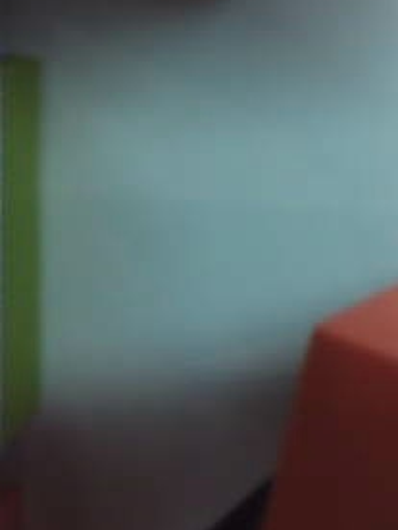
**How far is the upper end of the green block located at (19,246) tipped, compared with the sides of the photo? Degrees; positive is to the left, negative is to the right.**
0

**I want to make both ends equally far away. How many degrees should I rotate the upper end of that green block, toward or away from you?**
turn it away from me by 16°

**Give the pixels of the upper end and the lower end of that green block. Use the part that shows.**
(20,58) and (20,438)

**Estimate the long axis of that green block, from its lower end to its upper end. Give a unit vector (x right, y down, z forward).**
[0.01, -0.96, -0.28]

